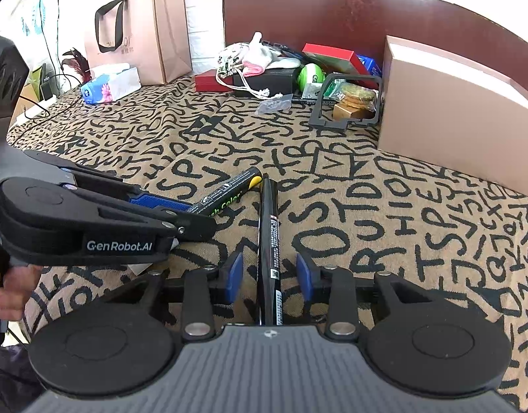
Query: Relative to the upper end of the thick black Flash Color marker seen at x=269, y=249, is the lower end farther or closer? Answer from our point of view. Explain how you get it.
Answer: Ends: lower x=270, y=325; upper x=268, y=174
Axis, upper to lower (right, down, forward): x=-0.01, y=0.56, z=-0.83
Result: closer
